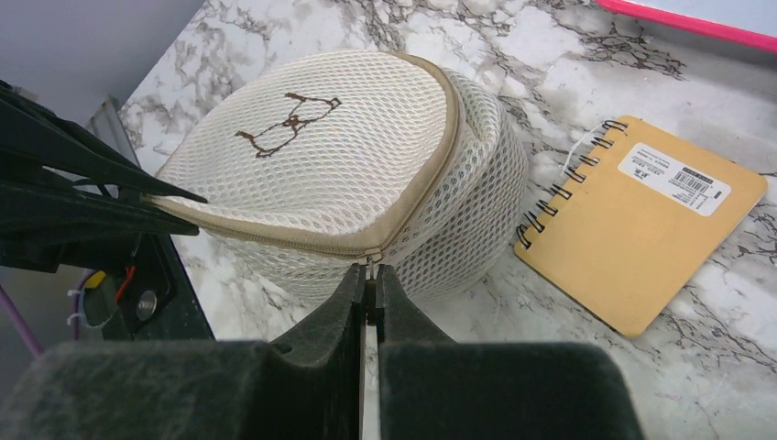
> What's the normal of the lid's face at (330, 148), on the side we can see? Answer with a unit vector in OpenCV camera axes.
(-0.20, -0.56, -0.80)
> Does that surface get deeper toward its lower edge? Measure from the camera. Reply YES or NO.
NO
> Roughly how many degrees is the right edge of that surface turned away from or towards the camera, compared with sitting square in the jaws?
Towards the camera by 12 degrees
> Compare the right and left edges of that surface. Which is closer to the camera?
The right edge
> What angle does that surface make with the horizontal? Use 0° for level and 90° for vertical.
21 degrees
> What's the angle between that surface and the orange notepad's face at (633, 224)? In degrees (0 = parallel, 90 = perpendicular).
23 degrees
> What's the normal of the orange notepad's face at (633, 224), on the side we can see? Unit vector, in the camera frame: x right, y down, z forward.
(-0.46, -0.25, -0.85)
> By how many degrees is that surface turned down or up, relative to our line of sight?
Up by 14 degrees
